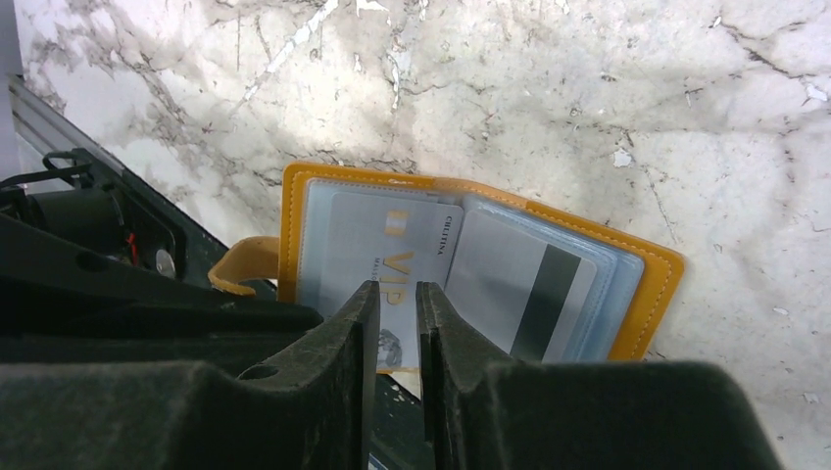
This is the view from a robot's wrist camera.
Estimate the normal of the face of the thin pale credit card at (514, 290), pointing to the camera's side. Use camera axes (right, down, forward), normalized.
x=-0.67, y=0.17, z=-0.72
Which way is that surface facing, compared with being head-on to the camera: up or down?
down
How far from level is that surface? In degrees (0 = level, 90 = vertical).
7 deg
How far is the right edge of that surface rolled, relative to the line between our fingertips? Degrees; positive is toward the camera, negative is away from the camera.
42
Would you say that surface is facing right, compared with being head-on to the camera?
no
